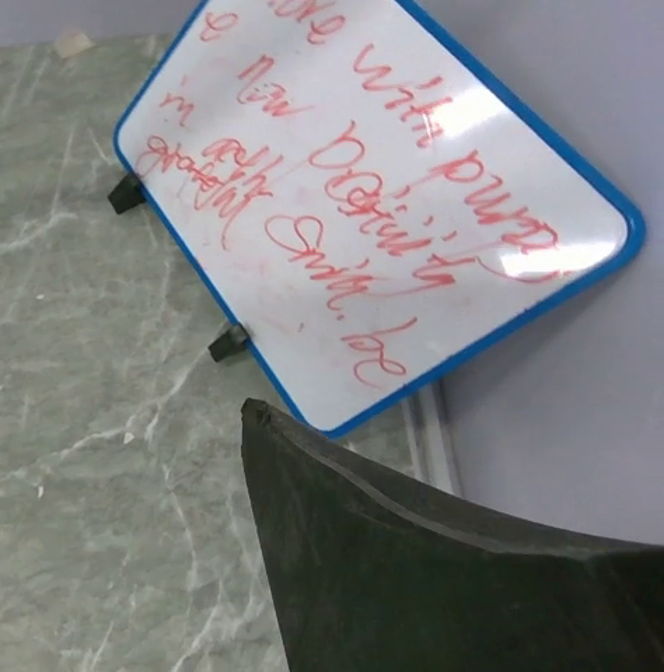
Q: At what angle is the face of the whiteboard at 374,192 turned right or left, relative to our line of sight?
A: 23 degrees left.
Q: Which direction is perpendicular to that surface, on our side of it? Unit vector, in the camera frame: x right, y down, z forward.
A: [-0.44, 0.11, -0.89]
